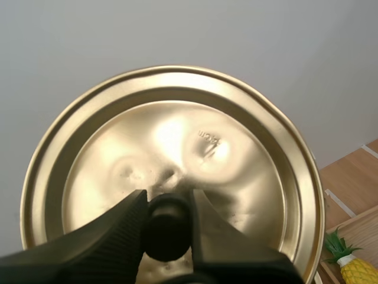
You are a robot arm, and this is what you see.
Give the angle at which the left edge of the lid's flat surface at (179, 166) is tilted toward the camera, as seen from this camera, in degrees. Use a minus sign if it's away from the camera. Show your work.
Normal (right, down, forward): (-0.03, 0.05, -1.00)
Result: -4
